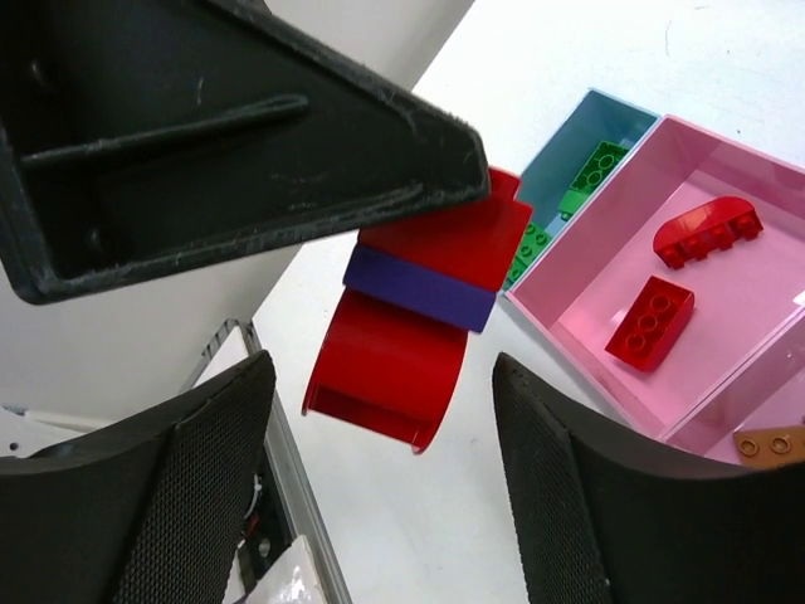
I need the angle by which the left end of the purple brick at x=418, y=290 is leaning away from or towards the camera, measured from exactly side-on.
5 deg towards.

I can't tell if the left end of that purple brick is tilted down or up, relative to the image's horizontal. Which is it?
Up.

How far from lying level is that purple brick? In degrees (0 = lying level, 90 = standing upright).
53 deg.

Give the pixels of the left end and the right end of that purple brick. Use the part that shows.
x=348, y=263 and x=488, y=317

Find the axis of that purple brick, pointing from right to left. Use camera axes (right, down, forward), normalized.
[-0.93, -0.35, -0.06]

